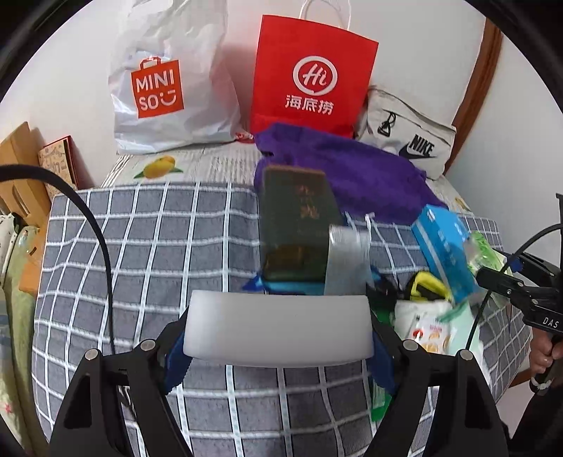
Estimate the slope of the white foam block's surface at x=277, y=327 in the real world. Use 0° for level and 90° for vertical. 8°.
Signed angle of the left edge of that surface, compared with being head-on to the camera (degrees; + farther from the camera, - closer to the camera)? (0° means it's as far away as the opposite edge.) -5
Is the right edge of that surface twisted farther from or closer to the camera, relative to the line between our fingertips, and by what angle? 4° farther.
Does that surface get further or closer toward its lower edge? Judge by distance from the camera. Closer.
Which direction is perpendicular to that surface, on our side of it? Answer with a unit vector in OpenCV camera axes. x=0.10, y=-0.59, z=-0.80
